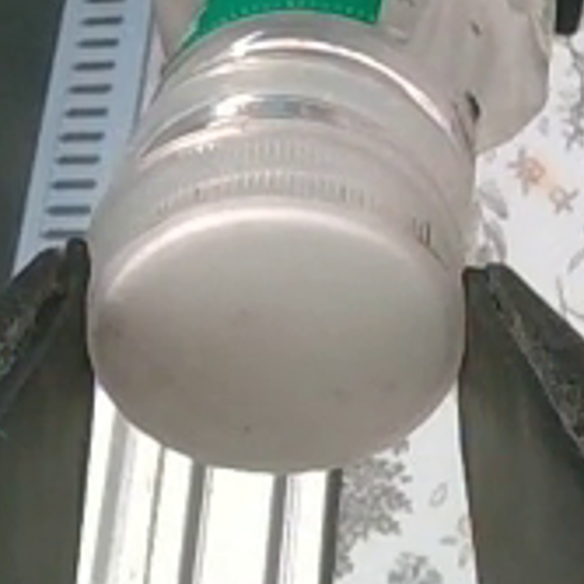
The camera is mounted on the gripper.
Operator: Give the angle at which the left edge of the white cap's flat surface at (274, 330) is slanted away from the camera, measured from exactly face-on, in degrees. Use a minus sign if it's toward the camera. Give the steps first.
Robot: Normal (right, down, forward): x=-0.03, y=0.62, z=-0.79
Result: 3
